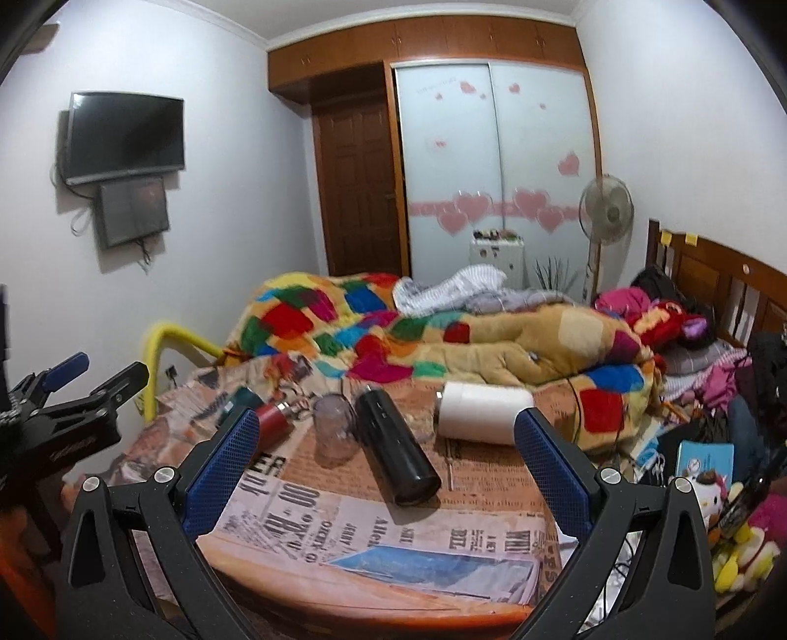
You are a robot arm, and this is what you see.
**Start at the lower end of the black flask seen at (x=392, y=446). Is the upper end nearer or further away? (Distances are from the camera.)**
further away

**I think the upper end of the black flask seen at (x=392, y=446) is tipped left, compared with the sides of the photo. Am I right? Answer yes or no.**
yes

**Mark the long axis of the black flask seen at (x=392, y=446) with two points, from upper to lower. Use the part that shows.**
(x=363, y=389) and (x=423, y=502)

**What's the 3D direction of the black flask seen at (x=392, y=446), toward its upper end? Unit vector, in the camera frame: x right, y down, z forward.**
x=-0.37, y=-0.38, z=0.85

